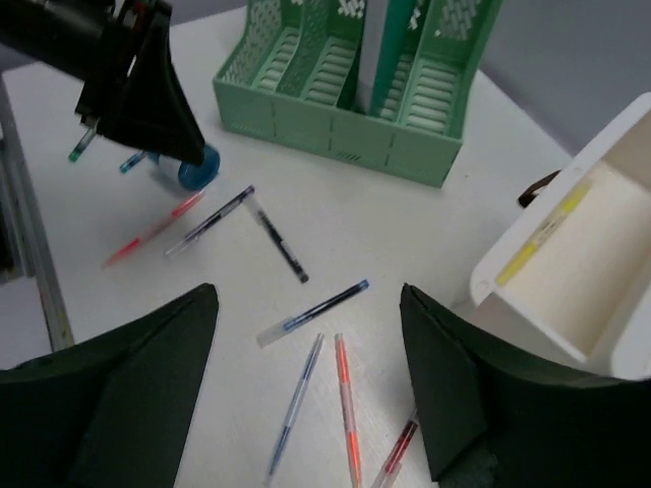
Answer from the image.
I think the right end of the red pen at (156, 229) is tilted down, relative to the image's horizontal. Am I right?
No
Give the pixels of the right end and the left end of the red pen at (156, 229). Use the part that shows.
(205, 192) and (104, 268)
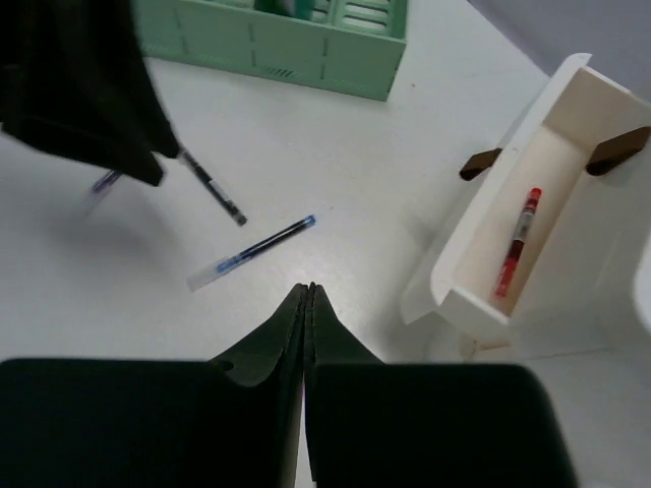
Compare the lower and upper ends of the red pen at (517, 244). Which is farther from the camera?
Upper
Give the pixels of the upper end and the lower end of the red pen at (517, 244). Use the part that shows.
(536, 188) and (498, 298)
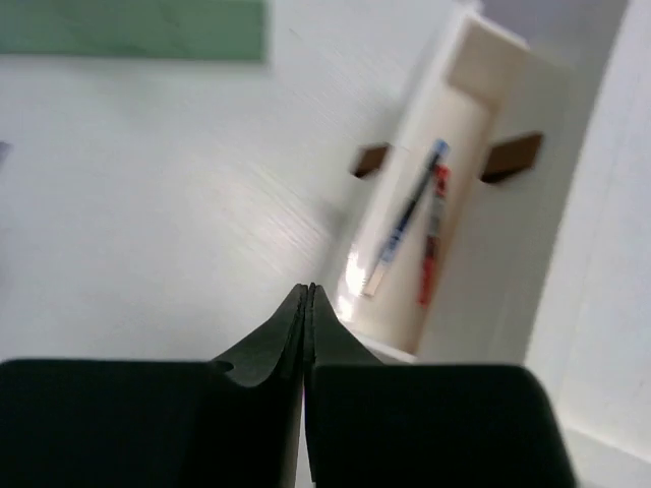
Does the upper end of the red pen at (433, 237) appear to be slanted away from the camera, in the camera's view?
Yes
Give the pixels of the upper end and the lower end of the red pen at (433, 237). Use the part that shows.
(443, 166) and (423, 306)
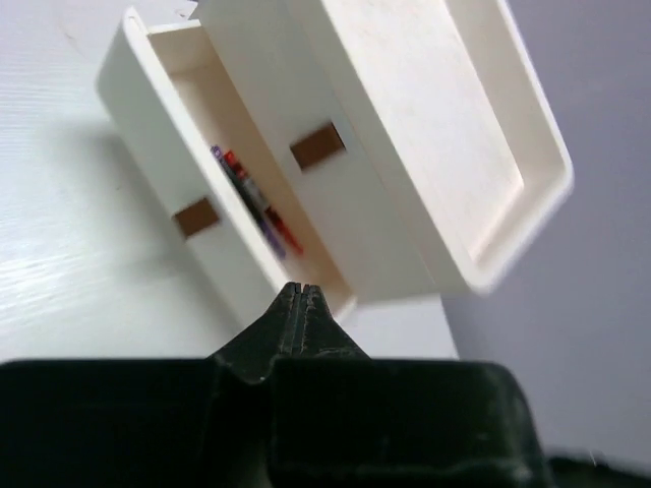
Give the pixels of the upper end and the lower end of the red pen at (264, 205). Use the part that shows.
(225, 153) and (301, 254)
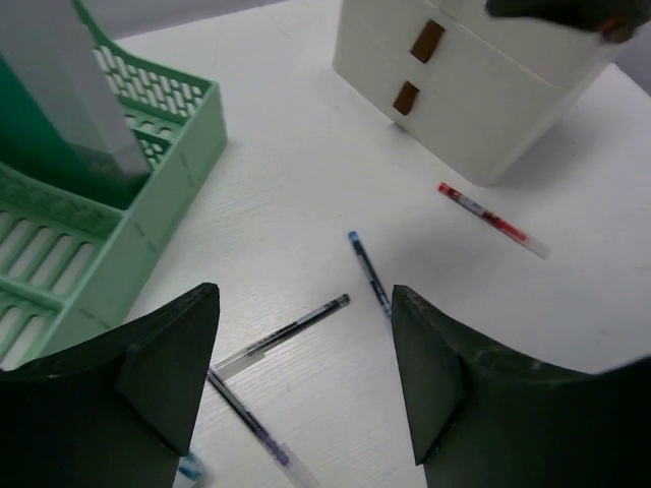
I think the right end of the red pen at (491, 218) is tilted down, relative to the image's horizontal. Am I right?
Yes
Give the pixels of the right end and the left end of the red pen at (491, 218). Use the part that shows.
(548, 254) and (439, 185)
